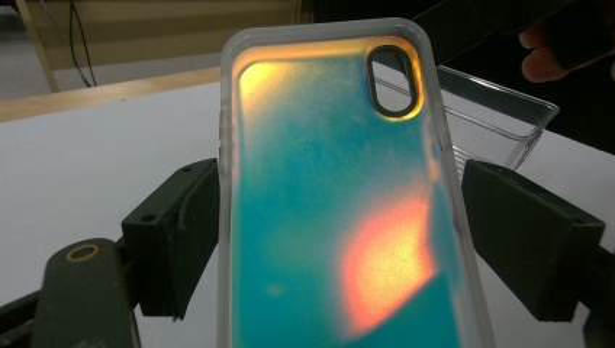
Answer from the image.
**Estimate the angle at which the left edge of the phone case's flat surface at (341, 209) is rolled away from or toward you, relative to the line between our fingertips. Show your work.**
Normal (right, down, forward): (-0.05, -0.30, -0.95)
Line between the fingertips: (1.00, 0.00, 0.00)
Result: Away by 3 deg

